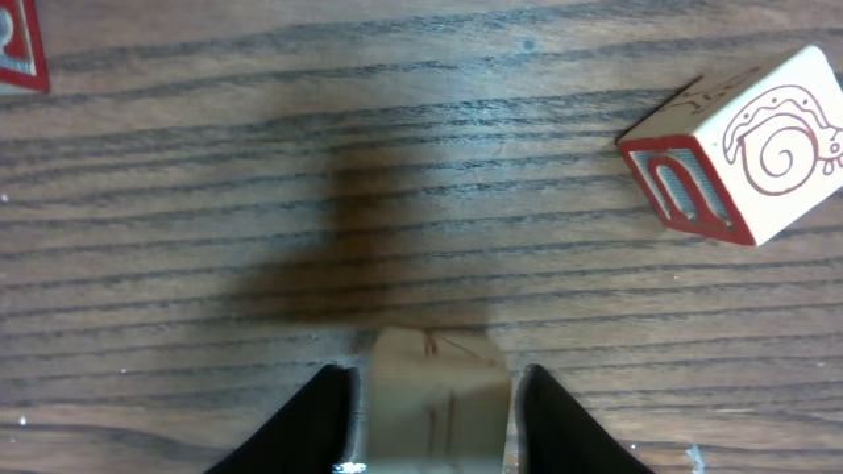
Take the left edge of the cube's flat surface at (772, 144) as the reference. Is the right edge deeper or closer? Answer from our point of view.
Deeper.
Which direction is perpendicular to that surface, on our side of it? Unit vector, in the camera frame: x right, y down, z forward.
[0.09, 0.14, -0.99]
